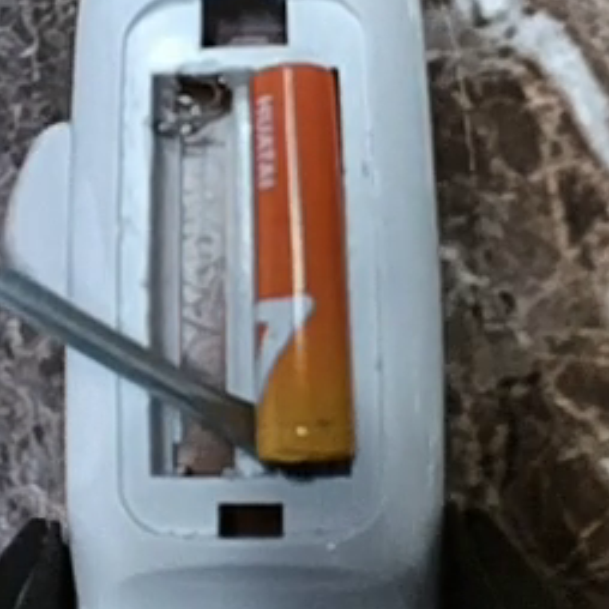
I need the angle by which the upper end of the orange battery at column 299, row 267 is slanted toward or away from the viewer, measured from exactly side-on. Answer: Away from the viewer by 12°.
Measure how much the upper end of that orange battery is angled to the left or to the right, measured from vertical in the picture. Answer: To the left by 1°.
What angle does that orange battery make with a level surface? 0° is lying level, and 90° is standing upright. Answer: 11°.
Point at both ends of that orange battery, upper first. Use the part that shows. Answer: column 294, row 65 and column 302, row 469
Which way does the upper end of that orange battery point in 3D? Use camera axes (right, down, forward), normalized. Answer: x=-0.02, y=-0.99, z=0.15
